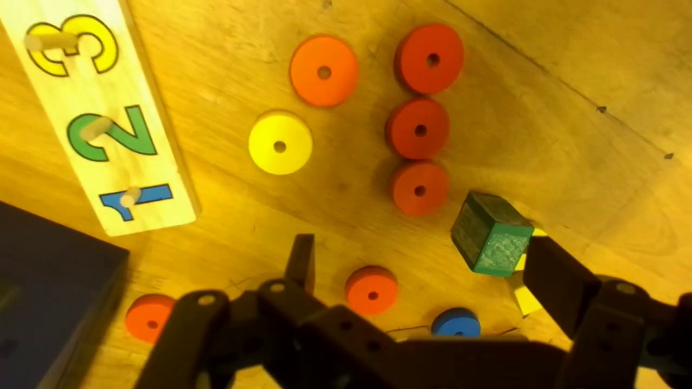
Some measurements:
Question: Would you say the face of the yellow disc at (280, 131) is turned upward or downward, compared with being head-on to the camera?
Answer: Down

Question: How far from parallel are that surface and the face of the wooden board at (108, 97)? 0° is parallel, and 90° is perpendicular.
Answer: 4°

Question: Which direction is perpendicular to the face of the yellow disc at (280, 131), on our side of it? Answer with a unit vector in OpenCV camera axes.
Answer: [0.07, 0.40, -0.91]

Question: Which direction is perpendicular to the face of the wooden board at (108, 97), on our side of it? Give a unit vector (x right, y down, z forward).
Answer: [0.12, 0.44, -0.89]

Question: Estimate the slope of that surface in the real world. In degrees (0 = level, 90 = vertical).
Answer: 1°

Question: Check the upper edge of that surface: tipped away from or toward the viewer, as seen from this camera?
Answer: Toward

